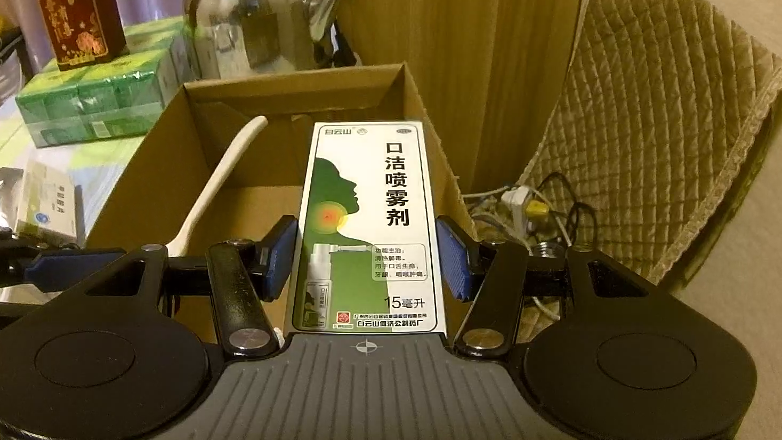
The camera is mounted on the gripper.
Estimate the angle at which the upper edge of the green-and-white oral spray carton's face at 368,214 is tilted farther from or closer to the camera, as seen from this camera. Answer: 39 degrees farther from the camera.
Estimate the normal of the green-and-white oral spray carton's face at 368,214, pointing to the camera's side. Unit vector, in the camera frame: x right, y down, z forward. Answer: (0.03, -0.62, -0.78)
